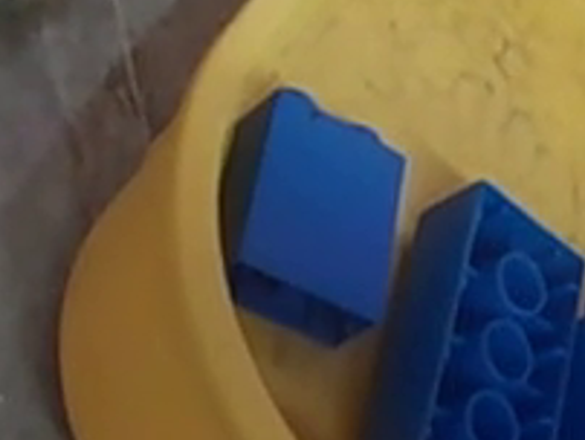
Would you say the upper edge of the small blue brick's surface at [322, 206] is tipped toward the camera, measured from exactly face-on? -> No
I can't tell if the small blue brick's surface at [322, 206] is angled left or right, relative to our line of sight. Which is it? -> Right
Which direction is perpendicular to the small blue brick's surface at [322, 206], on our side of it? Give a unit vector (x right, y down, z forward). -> [0.55, -0.36, -0.76]
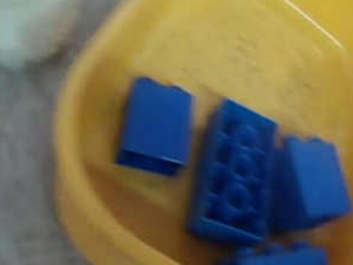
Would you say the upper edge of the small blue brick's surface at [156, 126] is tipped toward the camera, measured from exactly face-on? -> No
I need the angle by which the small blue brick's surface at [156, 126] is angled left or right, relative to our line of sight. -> 22° right
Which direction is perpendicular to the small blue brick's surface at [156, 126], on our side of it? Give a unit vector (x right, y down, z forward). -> [0.37, -0.44, -0.82]
